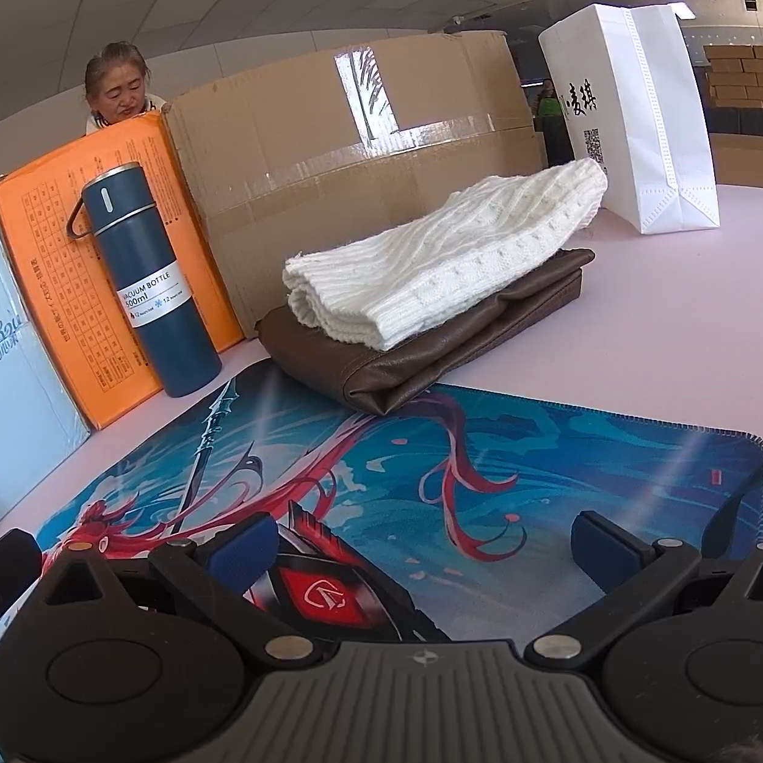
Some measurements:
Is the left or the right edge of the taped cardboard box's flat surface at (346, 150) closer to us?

the left edge

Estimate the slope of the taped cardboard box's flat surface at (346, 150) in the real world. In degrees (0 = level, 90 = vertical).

88 degrees

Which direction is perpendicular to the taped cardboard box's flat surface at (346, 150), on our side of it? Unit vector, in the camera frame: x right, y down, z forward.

x=0.34, y=0.31, z=-0.89

